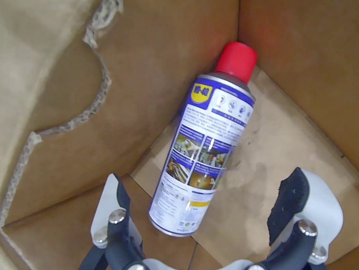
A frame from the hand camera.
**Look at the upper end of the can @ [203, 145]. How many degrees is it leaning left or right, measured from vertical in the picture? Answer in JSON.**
{"direction": "right", "degrees": 23}

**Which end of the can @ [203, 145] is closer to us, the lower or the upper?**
The upper end

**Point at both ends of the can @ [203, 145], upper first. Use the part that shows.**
[245, 44] and [166, 234]

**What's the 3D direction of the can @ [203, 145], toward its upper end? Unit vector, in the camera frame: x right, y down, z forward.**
(0.36, -0.93, -0.10)

